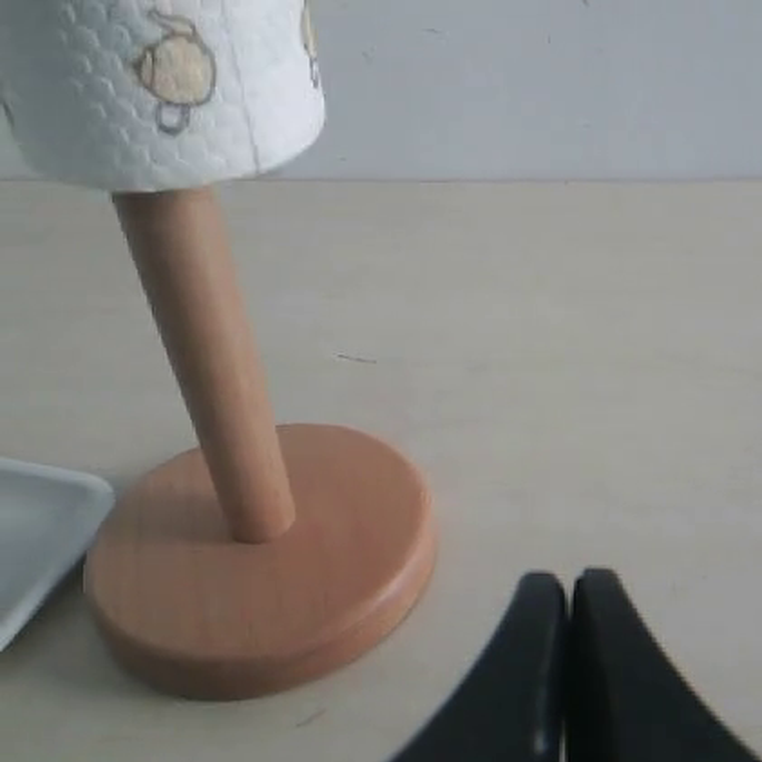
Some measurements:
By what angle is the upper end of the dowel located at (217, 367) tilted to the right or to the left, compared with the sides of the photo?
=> 18 deg to the left.
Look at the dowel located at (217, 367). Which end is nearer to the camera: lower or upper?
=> The upper end.
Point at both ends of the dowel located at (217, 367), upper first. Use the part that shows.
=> (158, 186) and (272, 539)
